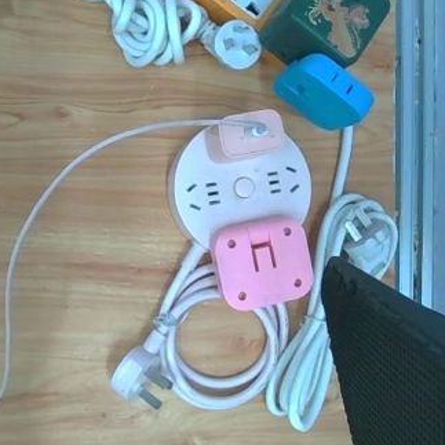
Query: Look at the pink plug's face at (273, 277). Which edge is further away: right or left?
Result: right
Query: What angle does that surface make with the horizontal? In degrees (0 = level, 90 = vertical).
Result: 1 degree
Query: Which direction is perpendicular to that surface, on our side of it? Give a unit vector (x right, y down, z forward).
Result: [0.23, 0.00, -0.97]
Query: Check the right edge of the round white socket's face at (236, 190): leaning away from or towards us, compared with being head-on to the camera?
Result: away
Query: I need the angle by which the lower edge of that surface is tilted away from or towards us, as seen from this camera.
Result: 3 degrees towards
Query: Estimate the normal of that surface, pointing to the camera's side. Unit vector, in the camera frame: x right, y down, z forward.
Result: [0.24, 0.01, -0.97]
